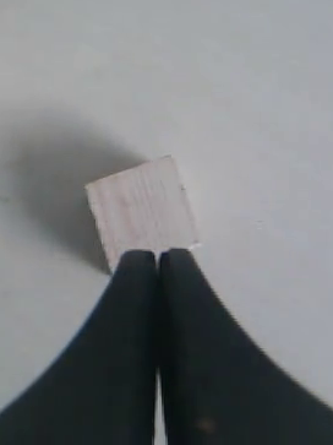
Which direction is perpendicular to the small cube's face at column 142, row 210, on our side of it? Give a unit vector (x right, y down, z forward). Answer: [0.06, -0.09, -0.99]
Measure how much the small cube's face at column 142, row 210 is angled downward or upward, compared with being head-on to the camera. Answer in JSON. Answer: {"direction": "up", "degrees": 6}
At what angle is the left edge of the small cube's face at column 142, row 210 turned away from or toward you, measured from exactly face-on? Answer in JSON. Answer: {"direction": "toward", "degrees": 2}
